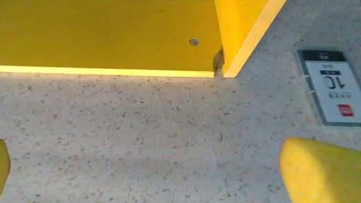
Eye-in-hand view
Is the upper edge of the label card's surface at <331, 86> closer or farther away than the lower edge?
farther away

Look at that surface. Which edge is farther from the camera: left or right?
the right edge

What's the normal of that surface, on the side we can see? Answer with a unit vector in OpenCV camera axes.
(0.08, -0.40, -0.91)

